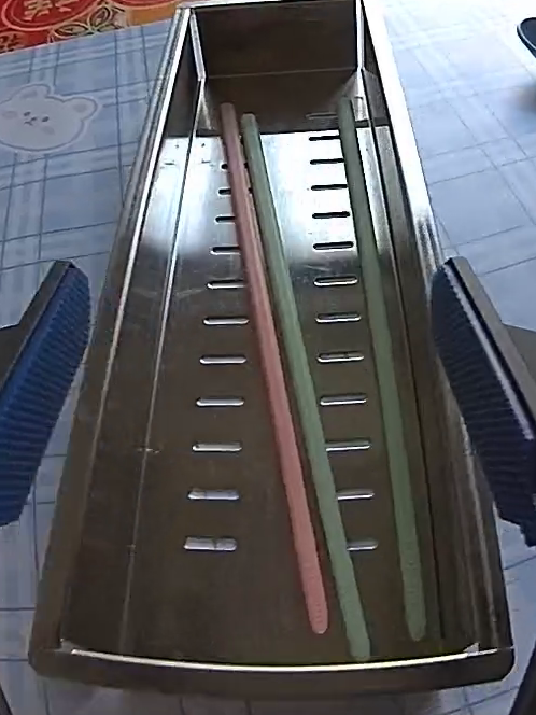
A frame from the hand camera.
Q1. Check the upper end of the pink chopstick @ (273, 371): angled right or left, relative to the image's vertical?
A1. Left.

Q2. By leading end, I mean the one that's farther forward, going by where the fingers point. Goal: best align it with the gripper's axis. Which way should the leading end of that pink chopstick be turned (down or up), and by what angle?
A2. Turn it down by 18°.

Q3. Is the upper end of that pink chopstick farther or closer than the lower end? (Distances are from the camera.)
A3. Farther.

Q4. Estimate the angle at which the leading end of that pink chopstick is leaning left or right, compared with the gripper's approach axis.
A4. Left by 8°.

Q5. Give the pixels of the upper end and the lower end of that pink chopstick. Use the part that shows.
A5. (225, 103) and (323, 633)

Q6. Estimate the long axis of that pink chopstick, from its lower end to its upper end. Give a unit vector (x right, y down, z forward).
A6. (-0.15, -0.82, 0.55)

